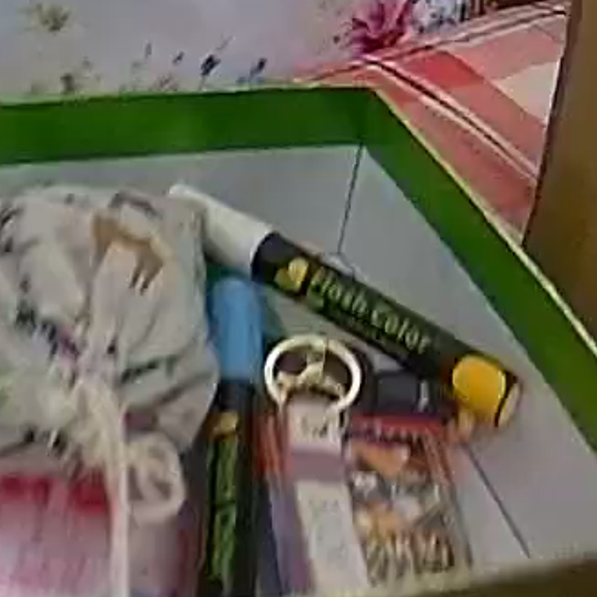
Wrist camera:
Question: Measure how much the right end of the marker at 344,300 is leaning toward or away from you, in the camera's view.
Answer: 23 degrees toward me

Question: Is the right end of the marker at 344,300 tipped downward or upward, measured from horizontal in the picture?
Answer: downward

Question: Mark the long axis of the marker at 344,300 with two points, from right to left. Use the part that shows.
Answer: 516,406 and 166,200

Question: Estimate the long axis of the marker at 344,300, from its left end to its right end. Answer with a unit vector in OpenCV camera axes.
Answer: [0.80, 0.44, -0.41]

